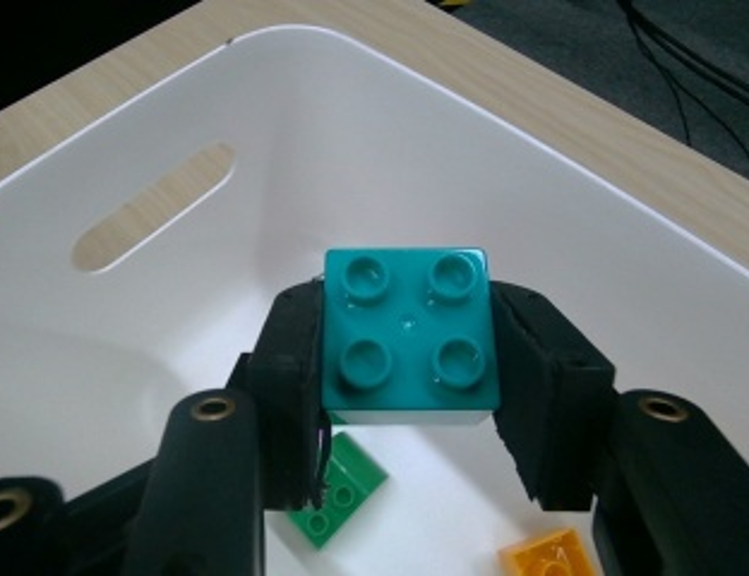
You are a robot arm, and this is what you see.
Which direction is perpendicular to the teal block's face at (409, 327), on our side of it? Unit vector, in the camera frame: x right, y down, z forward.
[0.03, -0.39, -0.92]
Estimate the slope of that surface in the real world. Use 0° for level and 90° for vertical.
6 deg
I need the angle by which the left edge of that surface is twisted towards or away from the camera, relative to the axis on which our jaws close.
0 deg
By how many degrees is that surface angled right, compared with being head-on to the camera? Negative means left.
5
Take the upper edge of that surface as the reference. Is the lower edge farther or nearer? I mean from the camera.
nearer
